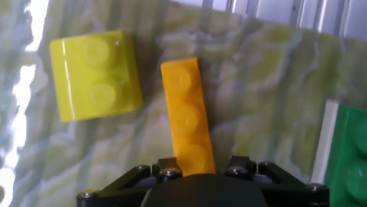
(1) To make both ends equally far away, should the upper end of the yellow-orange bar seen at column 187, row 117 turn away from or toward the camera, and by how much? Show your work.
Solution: Ends: upper column 176, row 60; lower column 198, row 176
Axis, lower to upper (right, down, forward): x=-0.19, y=-0.98, z=-0.09
Result: Turn it away from the camera by 8 degrees
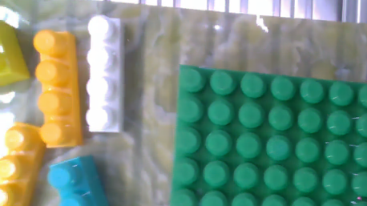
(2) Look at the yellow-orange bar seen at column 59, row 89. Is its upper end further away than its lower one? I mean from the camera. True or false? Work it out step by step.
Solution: Ends: upper column 55, row 30; lower column 63, row 147
Axis, lower to upper (right, down, forward): x=-0.06, y=-0.99, z=0.10
Result: True
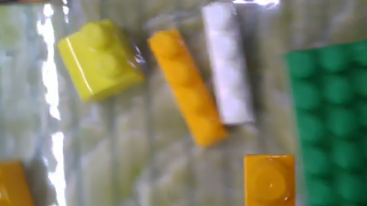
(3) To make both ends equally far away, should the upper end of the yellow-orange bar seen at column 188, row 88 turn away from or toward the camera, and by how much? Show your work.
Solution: Ends: upper column 160, row 31; lower column 214, row 142
Axis, lower to upper (right, down, forward): x=-0.42, y=-0.90, z=0.09
Result: Turn it toward the camera by 7 degrees
